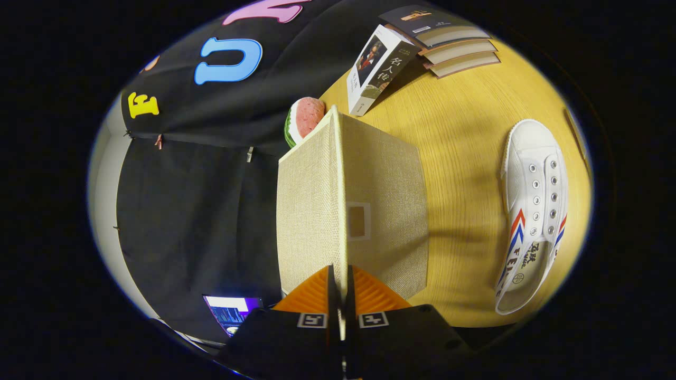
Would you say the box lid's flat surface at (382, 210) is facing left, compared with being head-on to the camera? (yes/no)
No.

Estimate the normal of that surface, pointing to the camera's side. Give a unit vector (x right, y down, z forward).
x=0.59, y=-0.17, z=-0.79

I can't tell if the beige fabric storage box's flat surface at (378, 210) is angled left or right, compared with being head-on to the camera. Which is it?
Right.

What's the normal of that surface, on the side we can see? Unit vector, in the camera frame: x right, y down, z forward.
x=0.59, y=-0.17, z=-0.79

